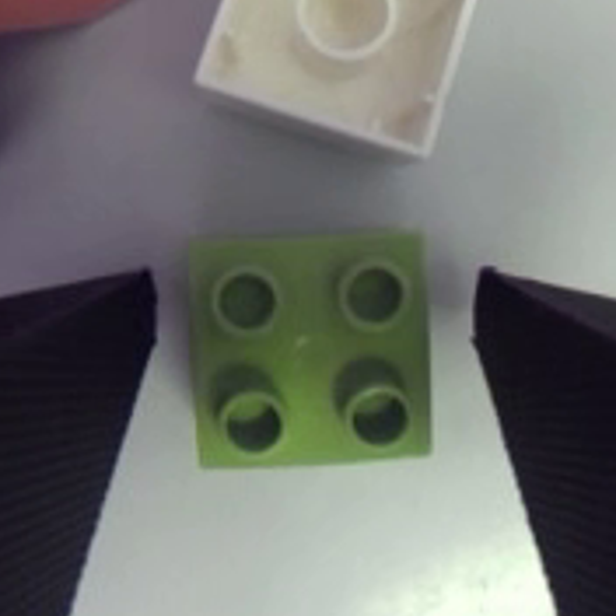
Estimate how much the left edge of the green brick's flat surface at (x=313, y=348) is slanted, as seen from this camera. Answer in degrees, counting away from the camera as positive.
-3
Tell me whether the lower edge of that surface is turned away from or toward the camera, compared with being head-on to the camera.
Away.
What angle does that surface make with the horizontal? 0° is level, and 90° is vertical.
1°.
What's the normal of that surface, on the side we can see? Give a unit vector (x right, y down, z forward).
[0.04, 0.11, -0.99]
